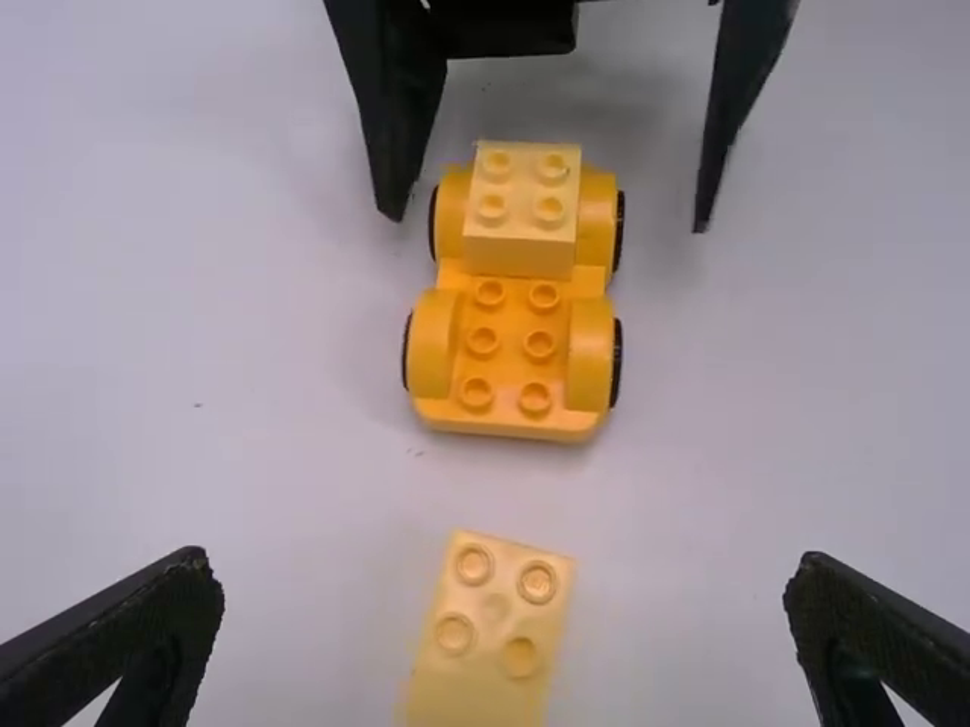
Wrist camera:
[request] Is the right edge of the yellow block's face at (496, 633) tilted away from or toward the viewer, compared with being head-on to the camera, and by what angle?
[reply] 4 degrees toward
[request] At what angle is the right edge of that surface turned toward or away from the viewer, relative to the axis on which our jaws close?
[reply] 4 degrees toward
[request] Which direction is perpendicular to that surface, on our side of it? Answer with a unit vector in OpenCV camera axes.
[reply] (-0.09, -0.41, -0.91)
